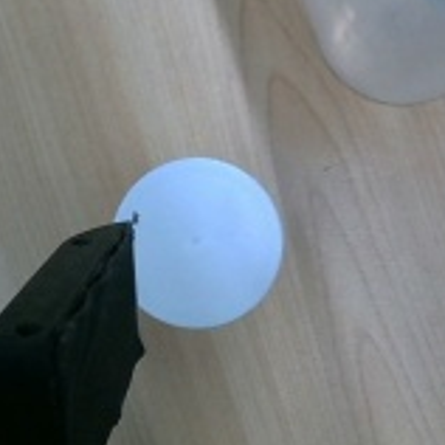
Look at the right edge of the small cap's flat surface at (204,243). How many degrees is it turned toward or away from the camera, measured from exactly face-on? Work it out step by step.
Normal (right, down, forward): x=-0.07, y=-0.06, z=-1.00
Result: 6 deg toward
